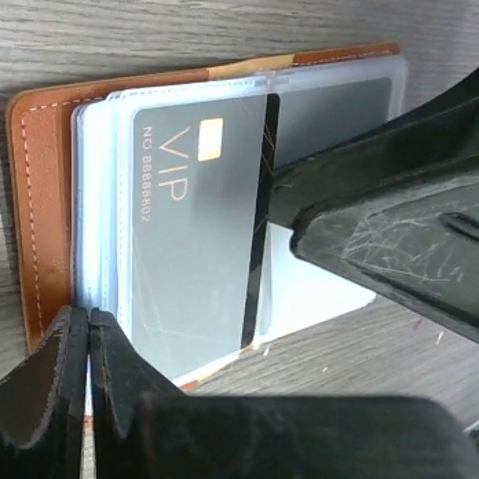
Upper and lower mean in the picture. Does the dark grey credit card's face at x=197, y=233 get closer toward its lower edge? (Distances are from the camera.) no
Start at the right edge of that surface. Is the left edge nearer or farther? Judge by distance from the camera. nearer
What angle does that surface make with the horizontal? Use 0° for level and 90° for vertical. 0 deg
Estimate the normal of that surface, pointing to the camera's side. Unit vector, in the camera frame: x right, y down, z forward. [0.72, 0.29, -0.63]
